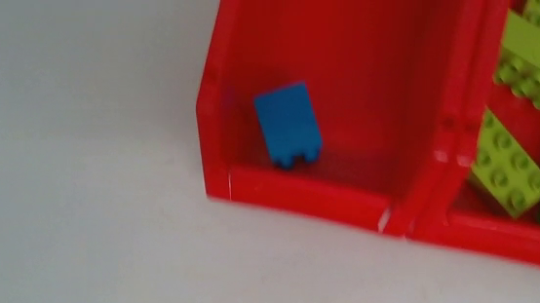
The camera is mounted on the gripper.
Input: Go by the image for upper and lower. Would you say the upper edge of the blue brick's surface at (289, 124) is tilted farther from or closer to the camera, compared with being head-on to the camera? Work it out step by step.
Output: Normal (right, down, forward): x=-0.06, y=-0.18, z=-0.98
Result: Farther
